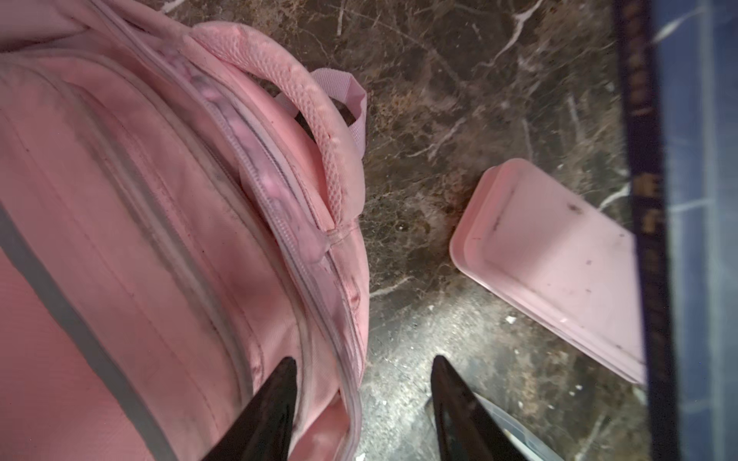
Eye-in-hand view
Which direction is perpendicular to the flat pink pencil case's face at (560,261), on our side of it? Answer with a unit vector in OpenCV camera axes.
(0.16, -0.05, -0.99)
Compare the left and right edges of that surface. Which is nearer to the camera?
left
